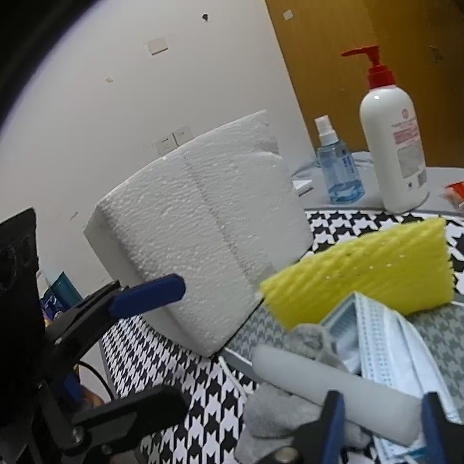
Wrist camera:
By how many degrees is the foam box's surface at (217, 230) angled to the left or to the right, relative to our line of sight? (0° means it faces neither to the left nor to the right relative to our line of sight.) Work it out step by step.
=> Normal (right, down, forward): x=0.56, y=-0.05, z=-0.83
Result: right by 31°
